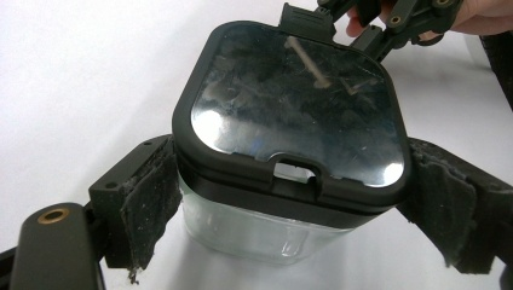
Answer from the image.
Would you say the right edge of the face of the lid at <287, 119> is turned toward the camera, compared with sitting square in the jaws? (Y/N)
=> N
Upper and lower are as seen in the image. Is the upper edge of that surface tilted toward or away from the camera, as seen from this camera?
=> away
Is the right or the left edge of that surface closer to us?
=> left
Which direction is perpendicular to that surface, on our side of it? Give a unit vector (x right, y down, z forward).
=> [0.15, -0.53, -0.83]
